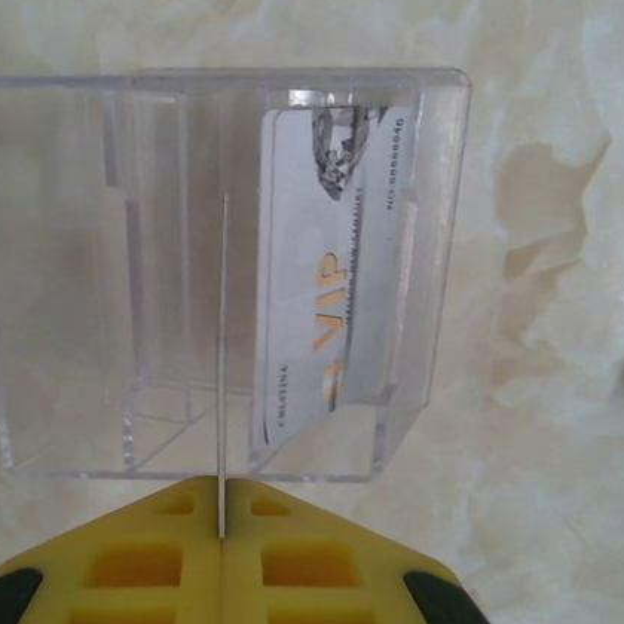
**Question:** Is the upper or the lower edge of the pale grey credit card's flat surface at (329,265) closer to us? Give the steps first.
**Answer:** Normal (right, down, forward): (0.77, 0.27, -0.57)
Result: the upper edge

